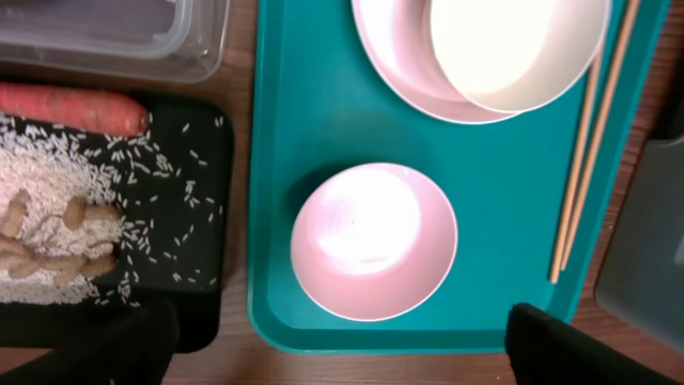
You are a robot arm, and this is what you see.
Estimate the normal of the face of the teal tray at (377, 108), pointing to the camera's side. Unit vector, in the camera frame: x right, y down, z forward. [0.13, 0.25, -0.96]
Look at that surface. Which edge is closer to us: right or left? left
